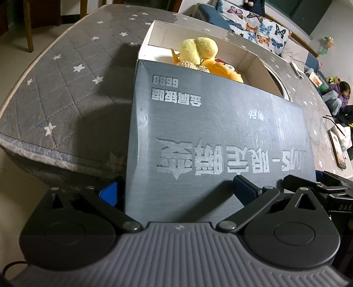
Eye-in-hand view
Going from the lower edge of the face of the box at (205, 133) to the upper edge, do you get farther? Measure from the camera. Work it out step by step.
Normal (right, down, forward): (0.28, -0.23, -0.93)
Result: yes
